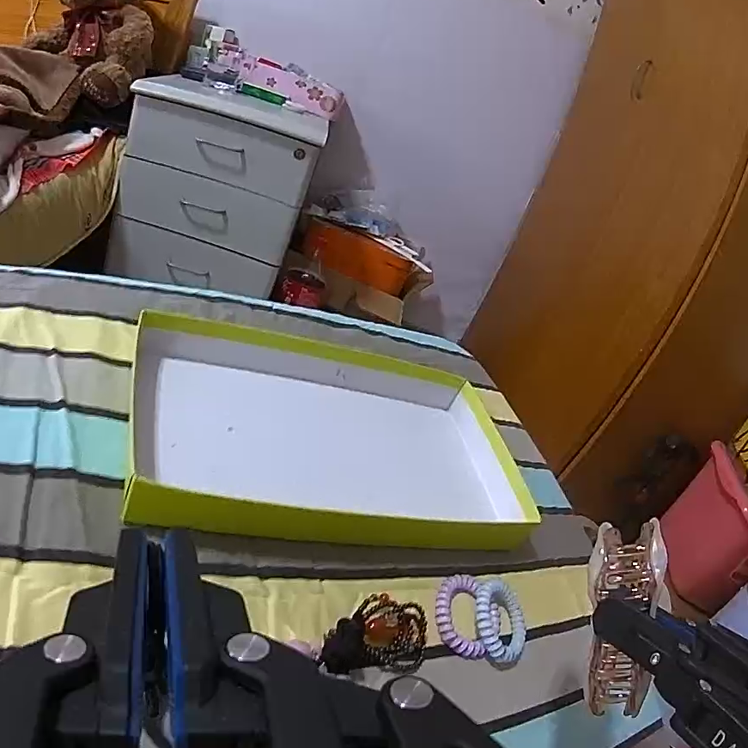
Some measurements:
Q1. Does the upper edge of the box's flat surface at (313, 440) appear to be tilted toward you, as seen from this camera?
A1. no

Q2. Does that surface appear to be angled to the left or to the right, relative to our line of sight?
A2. right

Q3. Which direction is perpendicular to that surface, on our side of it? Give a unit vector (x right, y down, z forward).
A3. x=0.45, y=-0.75, z=-0.48

